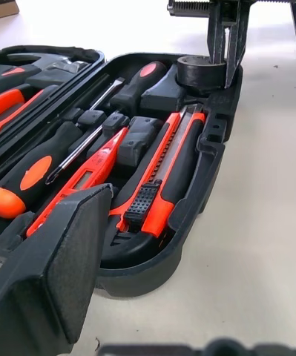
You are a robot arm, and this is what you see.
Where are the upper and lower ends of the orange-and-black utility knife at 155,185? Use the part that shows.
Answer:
196,103 and 113,271
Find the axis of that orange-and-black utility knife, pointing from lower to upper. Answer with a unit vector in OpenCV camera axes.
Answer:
(0.35, -0.67, 0.66)
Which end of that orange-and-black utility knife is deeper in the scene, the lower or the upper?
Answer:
the upper end
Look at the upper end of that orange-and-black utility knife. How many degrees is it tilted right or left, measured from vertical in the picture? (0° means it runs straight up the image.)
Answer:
right by 26 degrees
